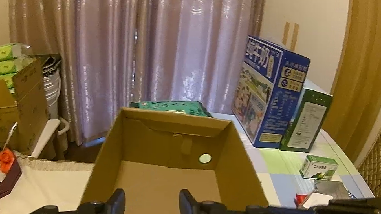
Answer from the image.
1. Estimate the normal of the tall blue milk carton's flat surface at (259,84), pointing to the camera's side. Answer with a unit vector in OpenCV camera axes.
x=-0.98, y=-0.08, z=-0.20
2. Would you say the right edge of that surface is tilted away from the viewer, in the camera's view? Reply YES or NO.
NO
